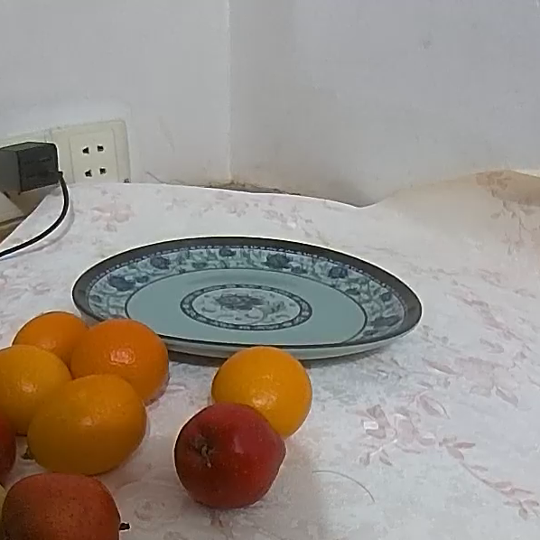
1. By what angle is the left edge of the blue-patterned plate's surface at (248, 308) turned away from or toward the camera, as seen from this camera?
toward by 6 degrees
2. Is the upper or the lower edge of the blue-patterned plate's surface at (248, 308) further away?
upper
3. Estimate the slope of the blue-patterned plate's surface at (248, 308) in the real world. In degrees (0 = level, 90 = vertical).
1 degree
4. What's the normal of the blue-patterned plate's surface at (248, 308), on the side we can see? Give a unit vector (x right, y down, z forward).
[0.06, -0.94, -0.33]
